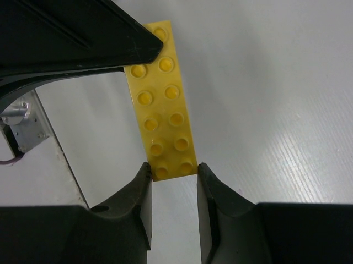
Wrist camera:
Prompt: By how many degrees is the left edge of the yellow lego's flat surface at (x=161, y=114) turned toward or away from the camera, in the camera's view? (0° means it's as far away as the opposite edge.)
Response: Away by 4°.

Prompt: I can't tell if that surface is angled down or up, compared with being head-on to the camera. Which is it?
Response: Down.

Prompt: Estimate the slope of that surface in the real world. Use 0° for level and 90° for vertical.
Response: 22°.

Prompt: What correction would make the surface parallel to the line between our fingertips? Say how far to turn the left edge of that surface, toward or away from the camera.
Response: Turn it away from the camera by 1°.

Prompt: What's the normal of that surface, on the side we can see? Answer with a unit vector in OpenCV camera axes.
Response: (0.00, 0.25, -0.97)

